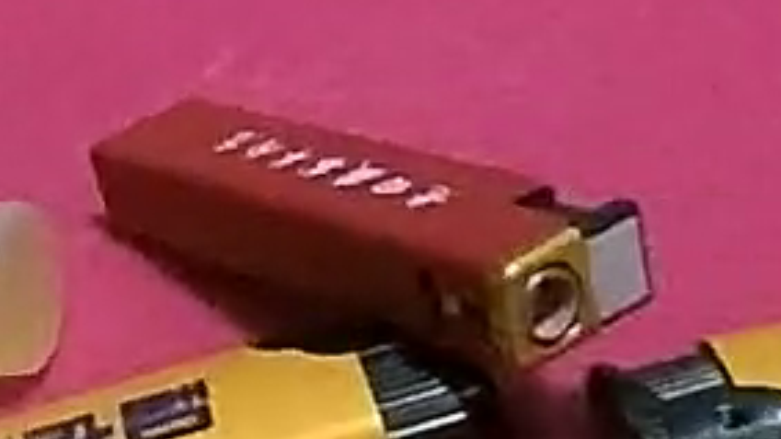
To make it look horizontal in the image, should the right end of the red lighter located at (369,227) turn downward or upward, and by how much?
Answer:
Turn it up by 16°.
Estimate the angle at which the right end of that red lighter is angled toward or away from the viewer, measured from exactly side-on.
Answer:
Toward by 52°.
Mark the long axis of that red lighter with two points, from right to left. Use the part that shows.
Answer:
(644,308) and (93,153)
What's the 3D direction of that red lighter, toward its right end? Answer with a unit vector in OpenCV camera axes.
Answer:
x=0.63, y=0.17, z=-0.76
